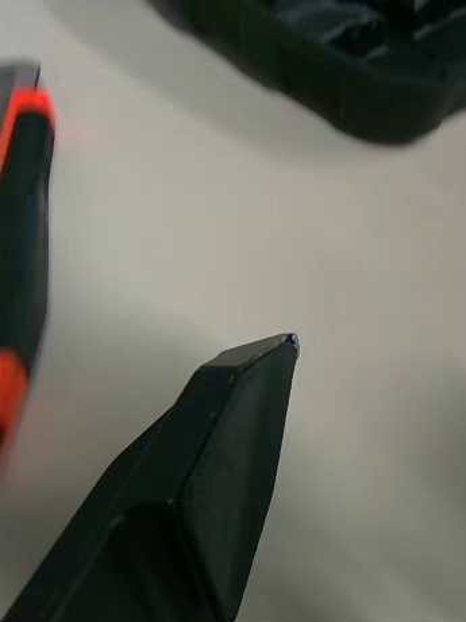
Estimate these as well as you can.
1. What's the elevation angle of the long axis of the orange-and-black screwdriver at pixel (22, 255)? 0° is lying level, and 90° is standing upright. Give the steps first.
Ends: lower (14, 440); upper (31, 62)
Axis, upper to lower (right, down, forward): x=0.12, y=0.84, z=-0.53
Up: x=0.01, y=-0.57, z=-0.82
Result: 2°
